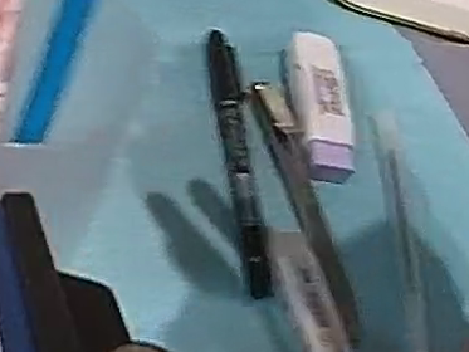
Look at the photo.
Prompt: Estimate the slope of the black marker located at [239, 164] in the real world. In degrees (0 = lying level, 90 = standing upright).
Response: 2°

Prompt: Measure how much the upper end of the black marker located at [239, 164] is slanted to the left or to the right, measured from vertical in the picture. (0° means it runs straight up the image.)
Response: 10° to the left

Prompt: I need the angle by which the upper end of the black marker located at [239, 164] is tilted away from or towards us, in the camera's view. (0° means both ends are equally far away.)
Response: 39° away from us

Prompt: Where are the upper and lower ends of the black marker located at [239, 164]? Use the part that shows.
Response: [213, 30] and [258, 298]

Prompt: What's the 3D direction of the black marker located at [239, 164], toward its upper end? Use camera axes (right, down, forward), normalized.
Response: (-0.14, -0.78, 0.61)

